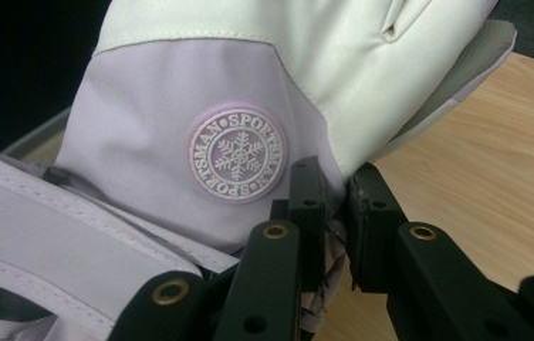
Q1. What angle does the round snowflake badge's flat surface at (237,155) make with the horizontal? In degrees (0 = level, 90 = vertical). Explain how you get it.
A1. Normal (right, down, forward): (0.02, 0.23, -0.97)
Up: (-0.24, -0.54, -0.81)
Result: 49°

